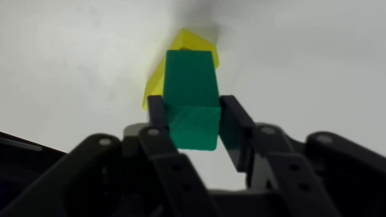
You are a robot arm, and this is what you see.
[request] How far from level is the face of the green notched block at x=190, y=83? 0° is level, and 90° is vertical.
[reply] 88°
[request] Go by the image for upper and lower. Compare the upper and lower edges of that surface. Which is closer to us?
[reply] Lower
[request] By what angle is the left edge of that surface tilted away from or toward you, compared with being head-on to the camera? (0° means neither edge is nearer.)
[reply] Toward by 4°
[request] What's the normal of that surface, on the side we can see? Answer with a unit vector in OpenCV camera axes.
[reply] x=0.05, y=-0.78, z=-0.63
